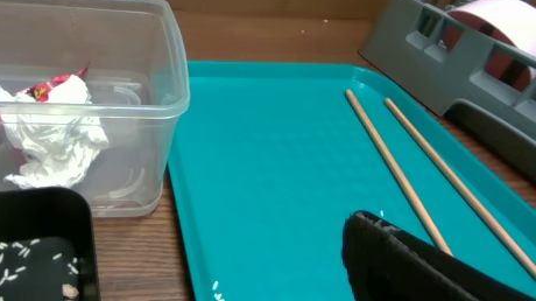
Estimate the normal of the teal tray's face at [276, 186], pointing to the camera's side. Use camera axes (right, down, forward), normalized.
(0.26, -0.72, -0.64)
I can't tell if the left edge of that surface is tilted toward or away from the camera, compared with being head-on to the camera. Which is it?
Toward.
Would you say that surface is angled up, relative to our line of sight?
Yes.
